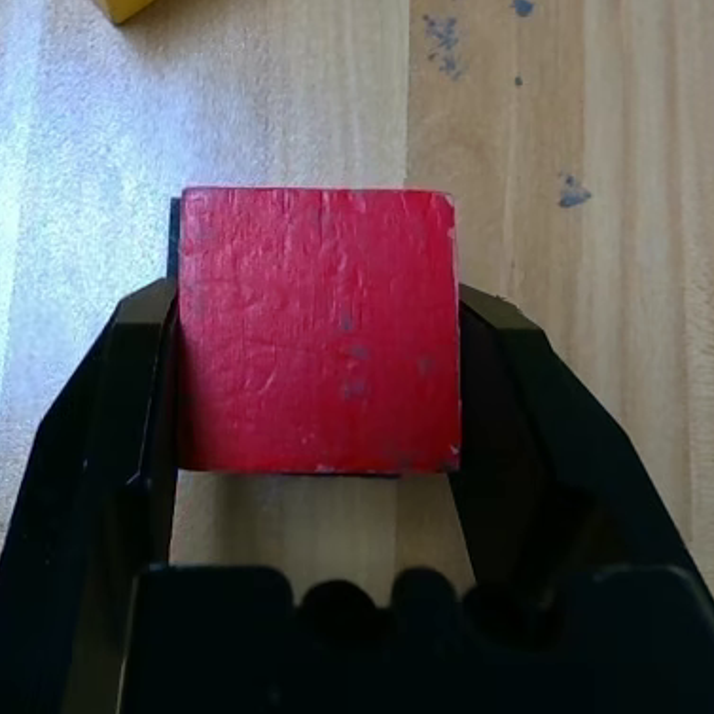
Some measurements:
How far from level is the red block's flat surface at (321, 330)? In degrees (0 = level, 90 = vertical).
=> 1 deg.
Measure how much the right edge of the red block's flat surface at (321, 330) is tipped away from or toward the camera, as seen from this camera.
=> Away by 5 deg.
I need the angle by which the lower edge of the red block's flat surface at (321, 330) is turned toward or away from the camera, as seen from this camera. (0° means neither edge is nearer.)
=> Toward by 5 deg.
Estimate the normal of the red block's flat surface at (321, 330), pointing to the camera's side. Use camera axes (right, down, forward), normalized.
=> [0.14, -0.05, -0.99]
